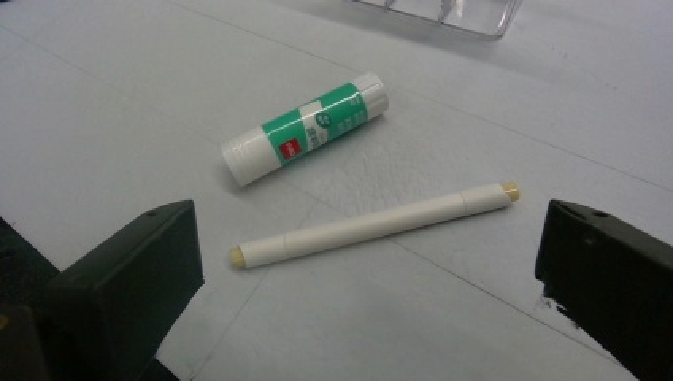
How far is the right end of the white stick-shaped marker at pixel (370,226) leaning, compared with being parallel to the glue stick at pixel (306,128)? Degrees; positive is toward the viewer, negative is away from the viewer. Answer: 5
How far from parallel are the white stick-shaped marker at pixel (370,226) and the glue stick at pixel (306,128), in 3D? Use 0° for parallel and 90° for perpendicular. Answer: 16 deg
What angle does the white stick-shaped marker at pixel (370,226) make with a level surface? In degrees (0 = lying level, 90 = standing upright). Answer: 1 deg
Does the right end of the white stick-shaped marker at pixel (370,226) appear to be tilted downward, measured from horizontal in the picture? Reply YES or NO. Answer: NO
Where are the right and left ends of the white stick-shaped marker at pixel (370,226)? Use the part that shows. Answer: (518,190) and (230,260)
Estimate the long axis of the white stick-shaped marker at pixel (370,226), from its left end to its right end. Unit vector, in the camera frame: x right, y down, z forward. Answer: (0.97, -0.24, -0.02)
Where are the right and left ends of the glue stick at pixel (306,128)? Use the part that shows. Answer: (384,89) and (229,168)
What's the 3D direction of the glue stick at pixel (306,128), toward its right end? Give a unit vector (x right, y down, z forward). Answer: (0.87, -0.47, 0.11)
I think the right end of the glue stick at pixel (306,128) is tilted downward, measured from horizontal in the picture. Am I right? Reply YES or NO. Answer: NO
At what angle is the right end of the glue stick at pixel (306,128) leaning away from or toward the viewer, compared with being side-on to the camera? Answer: 7 deg away
